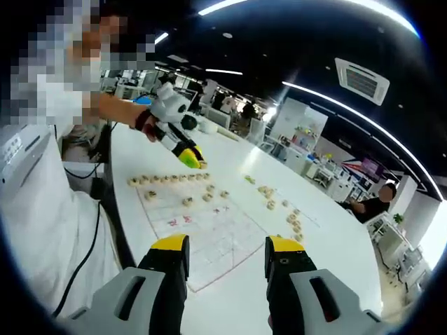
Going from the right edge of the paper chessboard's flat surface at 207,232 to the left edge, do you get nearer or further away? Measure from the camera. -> Nearer
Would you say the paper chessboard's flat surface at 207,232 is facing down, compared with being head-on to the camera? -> No
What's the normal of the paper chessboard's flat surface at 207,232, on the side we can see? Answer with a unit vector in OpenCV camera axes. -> [0.37, -0.85, -0.38]
